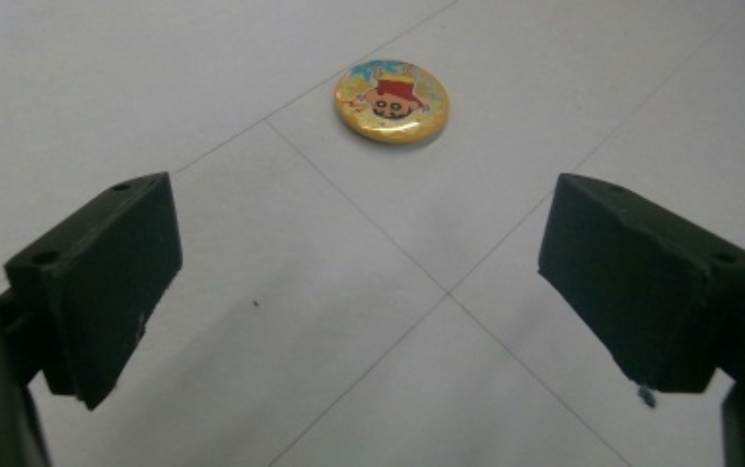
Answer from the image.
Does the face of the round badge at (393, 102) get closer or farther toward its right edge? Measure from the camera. Farther.
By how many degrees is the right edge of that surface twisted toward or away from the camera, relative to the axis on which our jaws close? 2 degrees away.
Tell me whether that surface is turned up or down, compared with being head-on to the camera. Up.
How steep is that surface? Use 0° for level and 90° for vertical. 0 degrees.
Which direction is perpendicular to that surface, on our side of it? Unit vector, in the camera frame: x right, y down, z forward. [0.13, -0.46, -0.88]
